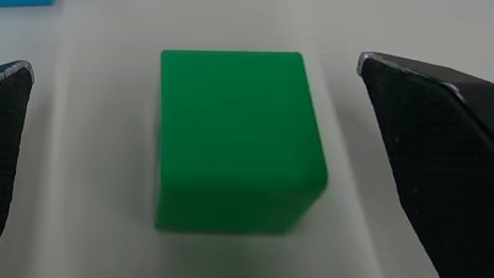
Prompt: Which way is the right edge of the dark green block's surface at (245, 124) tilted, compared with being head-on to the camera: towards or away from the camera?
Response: Away.

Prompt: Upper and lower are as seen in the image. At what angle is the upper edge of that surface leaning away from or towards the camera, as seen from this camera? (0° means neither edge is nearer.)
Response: Away by 29°.

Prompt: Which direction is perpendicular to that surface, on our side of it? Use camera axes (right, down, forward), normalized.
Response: [0.20, -0.44, -0.87]

